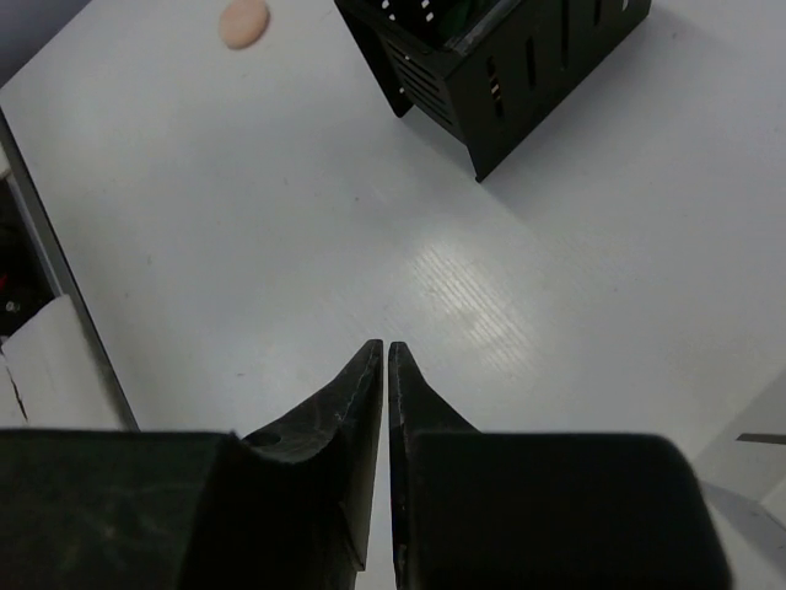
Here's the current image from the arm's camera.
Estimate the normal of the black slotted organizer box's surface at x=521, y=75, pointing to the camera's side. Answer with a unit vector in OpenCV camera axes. x=0.63, y=0.68, z=-0.39
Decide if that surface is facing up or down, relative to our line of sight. Down.
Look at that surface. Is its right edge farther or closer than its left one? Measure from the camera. Farther.
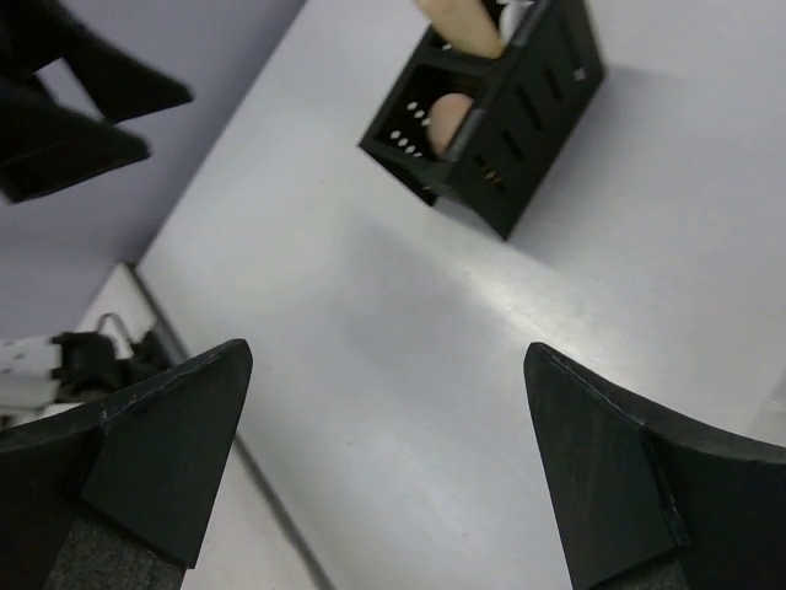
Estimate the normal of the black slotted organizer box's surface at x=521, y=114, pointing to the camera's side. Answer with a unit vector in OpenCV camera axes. x=0.66, y=0.45, z=-0.60
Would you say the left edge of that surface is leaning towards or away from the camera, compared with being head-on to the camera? Towards the camera.
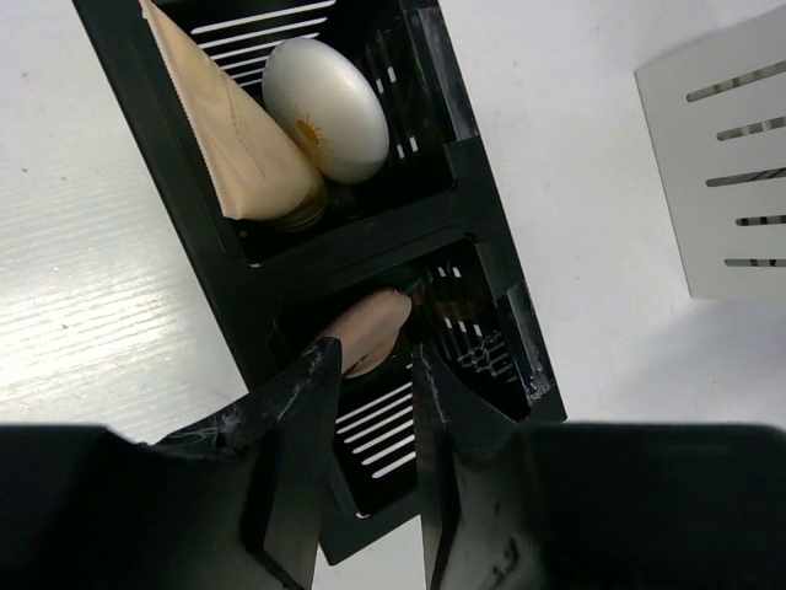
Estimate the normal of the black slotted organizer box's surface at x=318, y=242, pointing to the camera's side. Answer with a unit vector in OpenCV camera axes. x=0.36, y=0.06, z=-0.93
